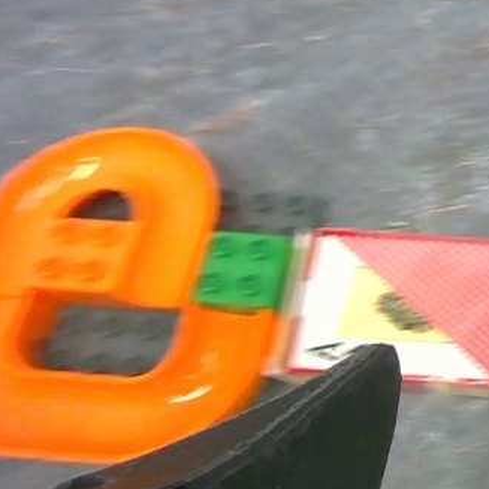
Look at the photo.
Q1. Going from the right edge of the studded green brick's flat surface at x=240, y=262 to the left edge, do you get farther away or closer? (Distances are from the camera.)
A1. Farther away.

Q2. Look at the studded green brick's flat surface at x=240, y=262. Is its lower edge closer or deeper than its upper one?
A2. Closer.

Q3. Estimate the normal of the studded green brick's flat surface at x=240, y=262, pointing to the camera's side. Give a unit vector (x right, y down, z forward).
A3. [-0.33, -0.46, -0.82]

